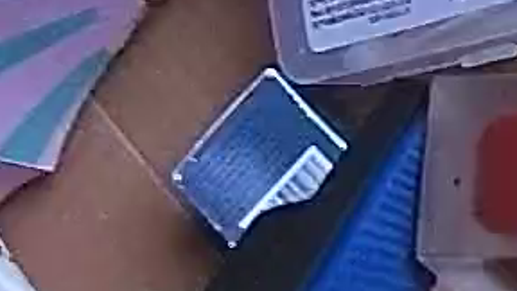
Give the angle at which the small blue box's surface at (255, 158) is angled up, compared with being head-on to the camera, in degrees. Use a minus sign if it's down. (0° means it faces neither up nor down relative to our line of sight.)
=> 2
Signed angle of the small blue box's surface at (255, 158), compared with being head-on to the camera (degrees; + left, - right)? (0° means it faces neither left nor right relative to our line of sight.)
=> 20
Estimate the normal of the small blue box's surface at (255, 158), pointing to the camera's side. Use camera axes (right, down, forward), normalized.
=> x=-0.34, y=-0.05, z=-0.94
